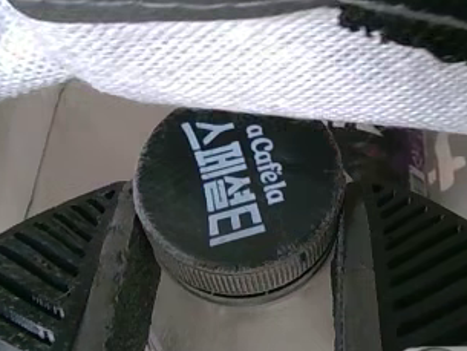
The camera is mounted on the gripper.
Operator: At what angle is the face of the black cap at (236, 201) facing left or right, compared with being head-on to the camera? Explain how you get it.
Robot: Normal (right, down, forward): x=-0.10, y=-0.42, z=-0.90
Result: Left by 6°.
